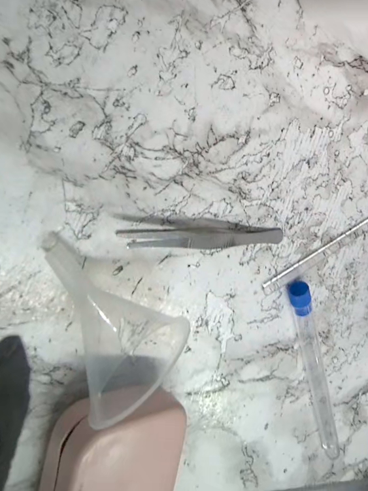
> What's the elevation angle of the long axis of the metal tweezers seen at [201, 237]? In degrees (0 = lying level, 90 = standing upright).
2 degrees.
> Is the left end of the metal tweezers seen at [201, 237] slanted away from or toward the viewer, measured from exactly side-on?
Toward the viewer.
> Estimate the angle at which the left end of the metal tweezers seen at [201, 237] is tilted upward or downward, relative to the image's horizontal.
Downward by 1 degree.
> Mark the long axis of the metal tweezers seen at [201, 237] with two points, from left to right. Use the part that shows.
[116, 239] and [283, 235]
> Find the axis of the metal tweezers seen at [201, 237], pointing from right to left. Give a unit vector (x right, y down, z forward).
[-0.91, 0.02, -0.41]
